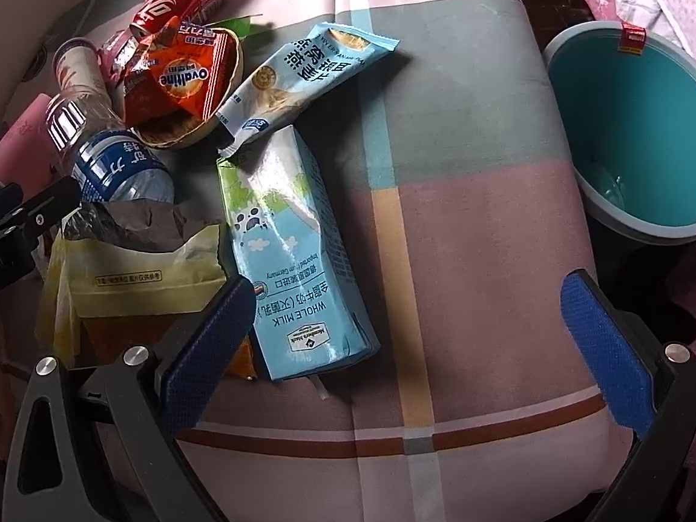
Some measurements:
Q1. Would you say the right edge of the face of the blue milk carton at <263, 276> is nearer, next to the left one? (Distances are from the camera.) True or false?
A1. true

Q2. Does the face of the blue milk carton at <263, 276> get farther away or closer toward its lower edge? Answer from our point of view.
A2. closer

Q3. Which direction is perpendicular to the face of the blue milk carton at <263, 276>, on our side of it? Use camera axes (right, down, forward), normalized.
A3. (-0.29, -0.17, -0.94)

